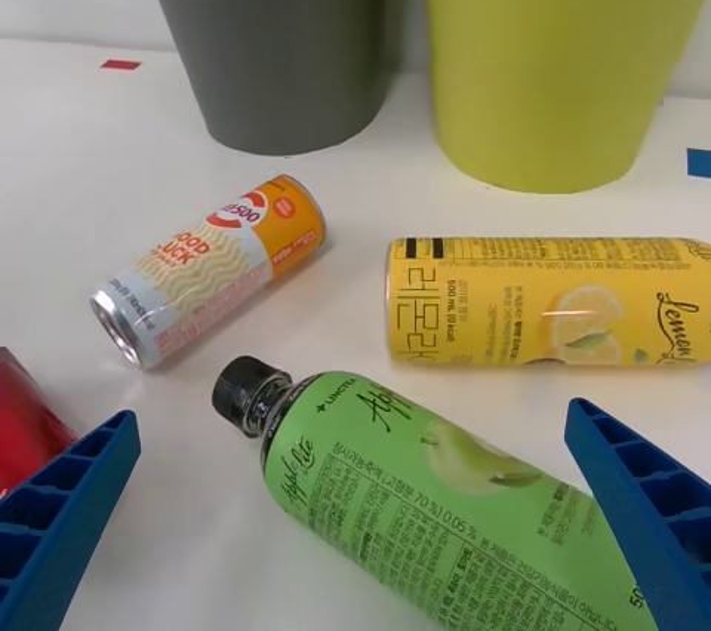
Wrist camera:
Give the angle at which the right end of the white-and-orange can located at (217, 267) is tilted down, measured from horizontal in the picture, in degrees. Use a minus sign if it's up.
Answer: -34
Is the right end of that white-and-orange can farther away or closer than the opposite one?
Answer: farther away
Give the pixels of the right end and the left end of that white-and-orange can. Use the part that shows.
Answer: (314, 201) and (112, 339)
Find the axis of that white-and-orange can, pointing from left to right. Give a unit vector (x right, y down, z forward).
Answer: [0.68, -0.58, 0.44]
